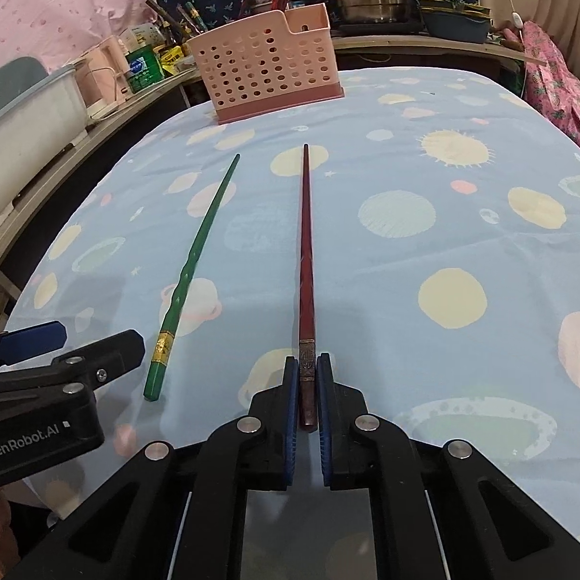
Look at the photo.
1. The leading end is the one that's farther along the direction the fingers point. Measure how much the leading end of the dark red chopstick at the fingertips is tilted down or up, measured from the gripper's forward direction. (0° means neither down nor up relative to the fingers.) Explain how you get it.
Ends: upper (305, 144); lower (308, 431)
Axis, lower to upper (right, down, forward): [0.03, -0.77, 0.63]
Fingers: [0.06, -0.25, 0.97]
Result: 36° up
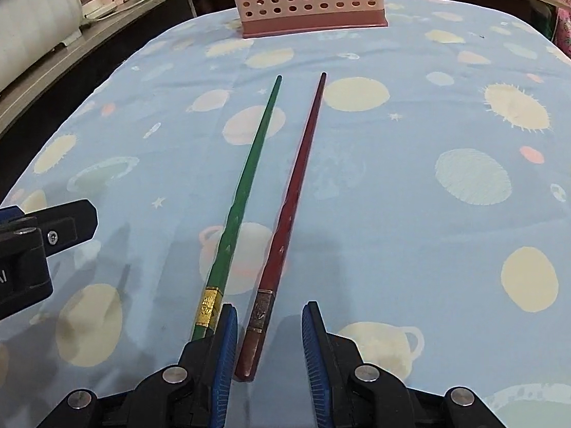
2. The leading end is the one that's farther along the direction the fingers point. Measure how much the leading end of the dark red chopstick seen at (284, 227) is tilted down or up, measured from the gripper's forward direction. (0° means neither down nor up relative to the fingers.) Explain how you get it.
Ends: upper (324, 73); lower (241, 382)
Axis, lower to upper (right, down, forward): [0.21, -0.77, 0.60]
Fingers: [-0.05, -0.19, 0.98]
Result: 42° up
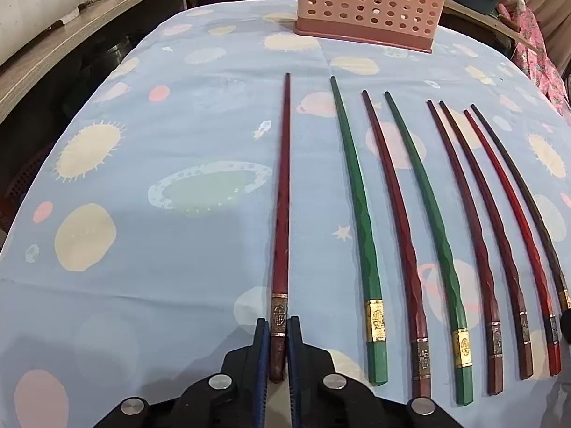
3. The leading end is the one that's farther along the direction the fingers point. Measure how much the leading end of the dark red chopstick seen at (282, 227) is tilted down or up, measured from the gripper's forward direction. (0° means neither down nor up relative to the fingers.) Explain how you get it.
Ends: upper (287, 73); lower (275, 382)
Axis, lower to upper (right, down, forward): [0.03, -0.83, 0.56]
Fingers: [-0.04, -0.14, 0.99]
Result: 48° up
